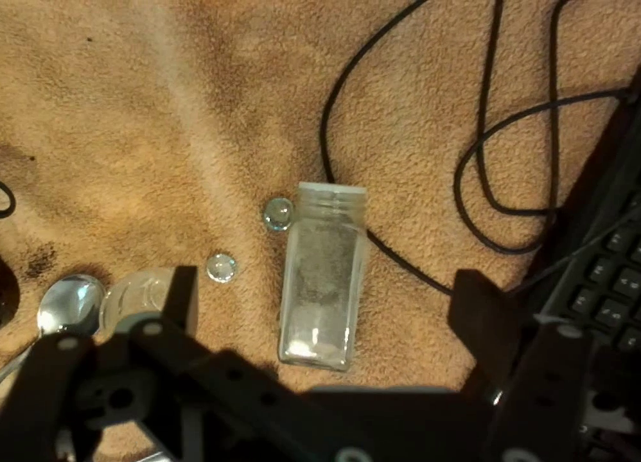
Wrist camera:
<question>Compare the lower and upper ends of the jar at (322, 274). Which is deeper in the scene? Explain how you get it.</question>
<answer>Ends: lower (312, 367); upper (332, 184)
Axis, upper to lower (right, down, forward): [-0.10, 0.99, 0.13]
Result: The lower end.</answer>
